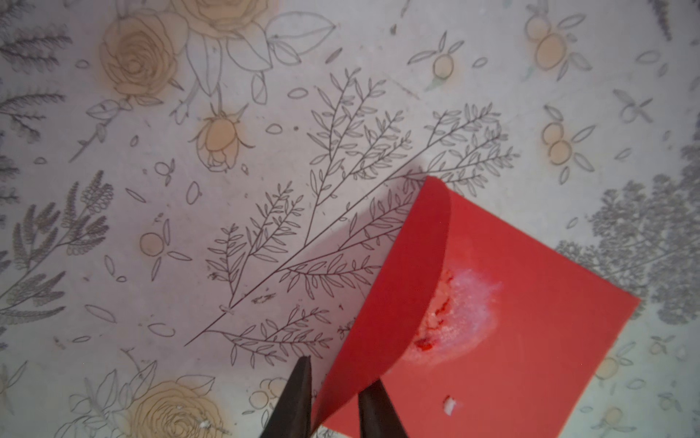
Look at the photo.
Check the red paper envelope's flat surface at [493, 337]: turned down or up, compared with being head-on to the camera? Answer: down
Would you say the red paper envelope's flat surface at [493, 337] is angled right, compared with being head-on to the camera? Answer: yes
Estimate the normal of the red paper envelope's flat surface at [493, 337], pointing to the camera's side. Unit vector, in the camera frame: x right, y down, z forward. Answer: [0.08, 0.10, -0.99]
